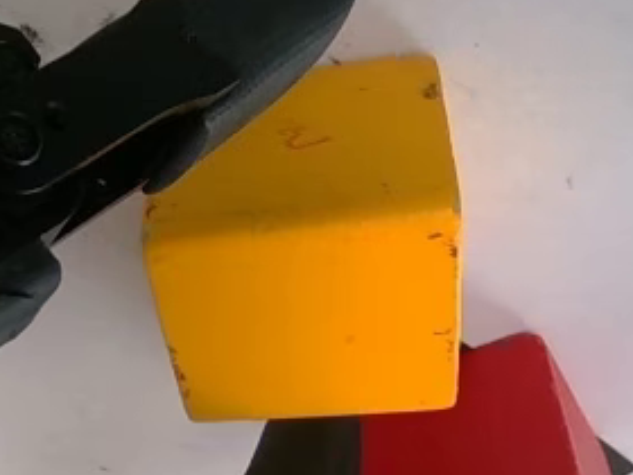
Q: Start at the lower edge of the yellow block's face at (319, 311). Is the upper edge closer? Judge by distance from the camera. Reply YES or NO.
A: YES
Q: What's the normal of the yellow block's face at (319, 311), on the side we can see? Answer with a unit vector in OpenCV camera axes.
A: (0.00, 0.56, -0.83)
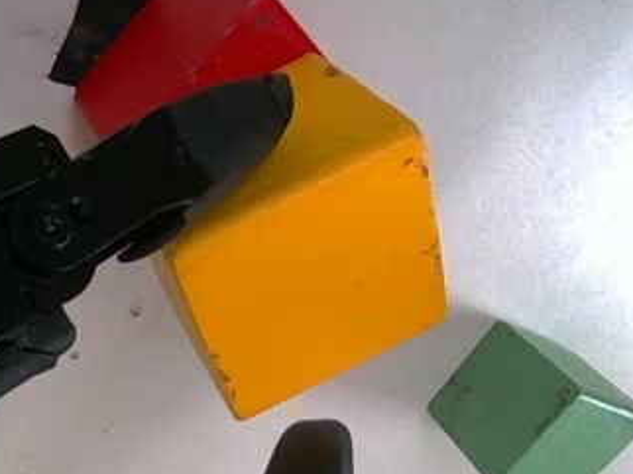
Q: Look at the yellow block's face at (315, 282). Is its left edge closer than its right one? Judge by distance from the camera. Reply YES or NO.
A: YES
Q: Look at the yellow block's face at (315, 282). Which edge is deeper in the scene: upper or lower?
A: the lower edge
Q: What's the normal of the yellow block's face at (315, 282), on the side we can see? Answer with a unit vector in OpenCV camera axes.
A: (0.43, 0.43, -0.79)
